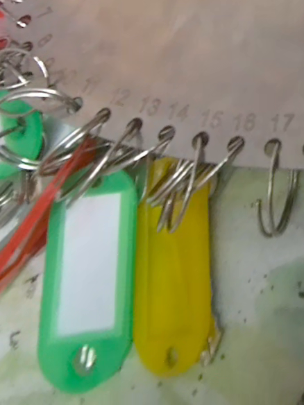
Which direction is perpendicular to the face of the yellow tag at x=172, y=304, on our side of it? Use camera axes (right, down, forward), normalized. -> [-0.58, -0.02, -0.82]
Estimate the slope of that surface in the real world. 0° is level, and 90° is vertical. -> 4°
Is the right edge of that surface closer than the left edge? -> Yes
